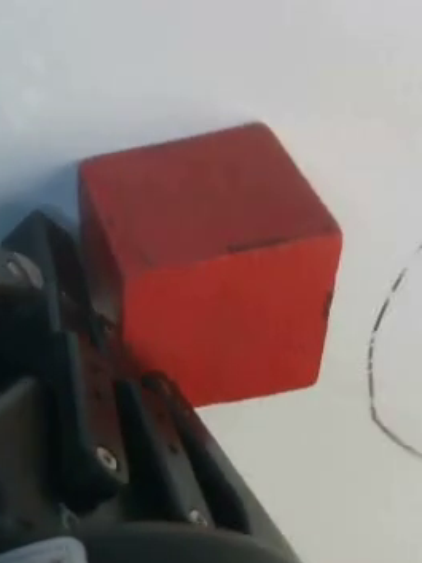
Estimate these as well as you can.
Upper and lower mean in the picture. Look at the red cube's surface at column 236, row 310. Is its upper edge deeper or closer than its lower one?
Closer
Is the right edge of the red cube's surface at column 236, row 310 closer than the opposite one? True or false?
False
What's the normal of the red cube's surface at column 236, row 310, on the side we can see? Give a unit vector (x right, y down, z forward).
[0.32, 0.58, -0.75]
